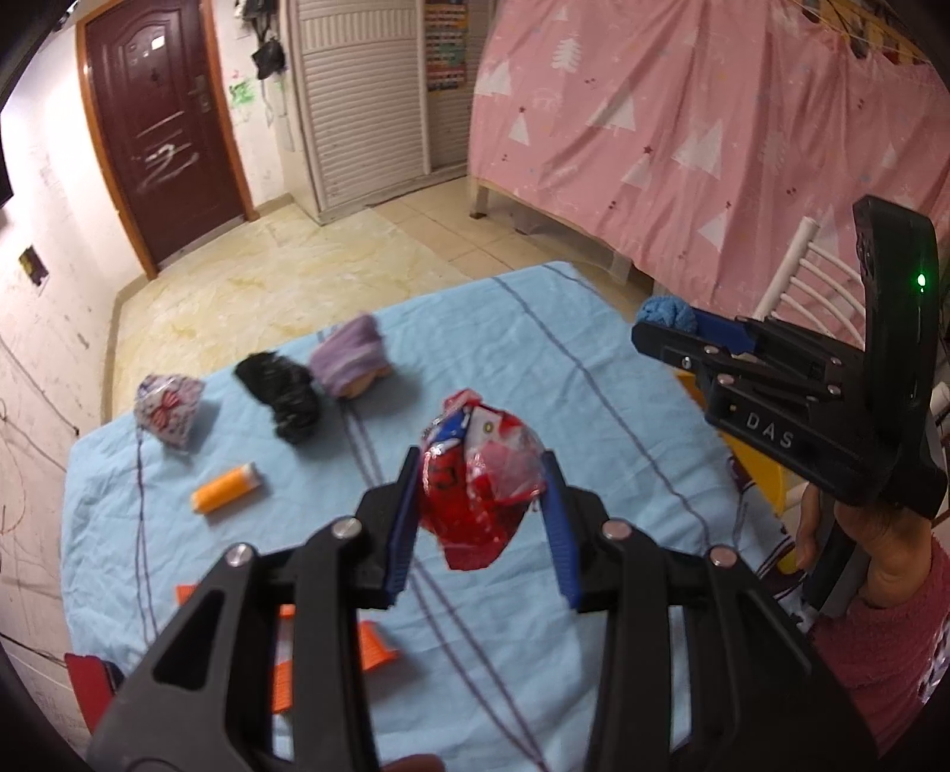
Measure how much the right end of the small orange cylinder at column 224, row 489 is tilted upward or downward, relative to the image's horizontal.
Upward by 28 deg
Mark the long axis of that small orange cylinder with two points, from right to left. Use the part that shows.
column 257, row 472 and column 192, row 506
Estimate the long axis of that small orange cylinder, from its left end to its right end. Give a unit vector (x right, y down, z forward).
x=0.84, y=-0.44, z=0.33
